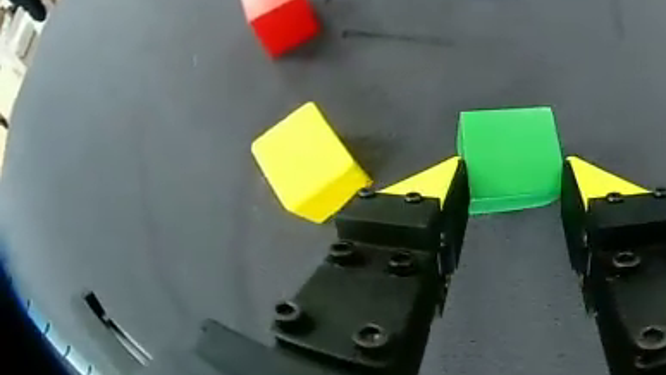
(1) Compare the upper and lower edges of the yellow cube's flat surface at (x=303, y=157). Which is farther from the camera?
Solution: The upper edge
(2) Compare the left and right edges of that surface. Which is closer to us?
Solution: The right edge
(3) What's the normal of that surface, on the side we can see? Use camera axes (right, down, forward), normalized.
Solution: [-0.29, -0.21, -0.93]
